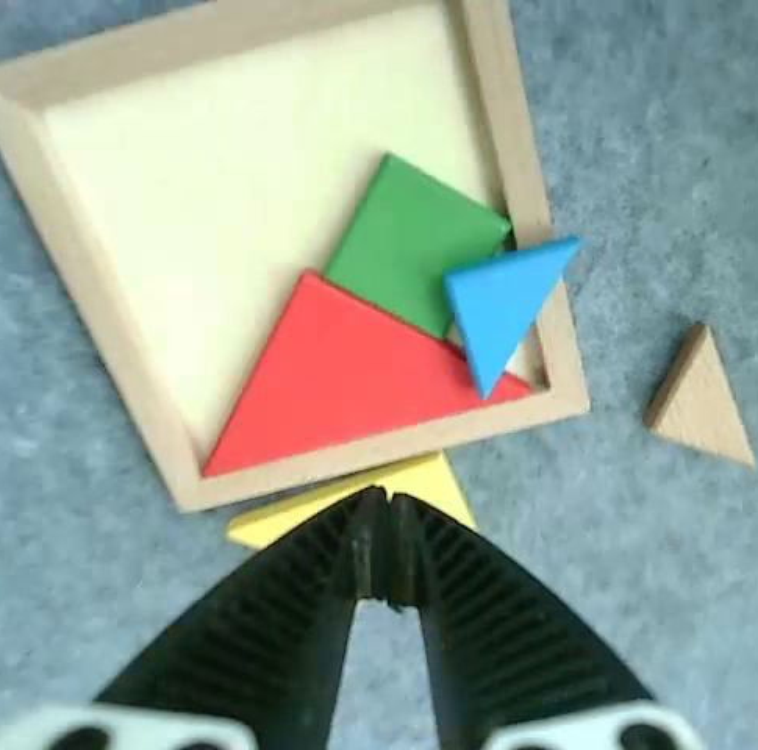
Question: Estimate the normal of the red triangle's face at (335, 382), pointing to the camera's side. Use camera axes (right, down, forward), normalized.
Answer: [-0.03, 0.39, -0.92]

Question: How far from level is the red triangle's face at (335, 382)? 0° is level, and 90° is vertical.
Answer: 2°

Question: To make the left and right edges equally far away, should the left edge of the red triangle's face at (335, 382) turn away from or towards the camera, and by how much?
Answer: turn it 5° towards the camera

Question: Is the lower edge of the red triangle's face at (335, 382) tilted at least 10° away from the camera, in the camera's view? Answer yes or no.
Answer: yes

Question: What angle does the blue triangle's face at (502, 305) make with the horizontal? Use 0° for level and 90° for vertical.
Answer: 7°

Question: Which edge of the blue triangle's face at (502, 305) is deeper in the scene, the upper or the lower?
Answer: lower

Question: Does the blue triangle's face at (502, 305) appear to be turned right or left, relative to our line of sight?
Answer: right

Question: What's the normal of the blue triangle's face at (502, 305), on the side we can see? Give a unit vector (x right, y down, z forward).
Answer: [0.08, 0.37, -0.93]

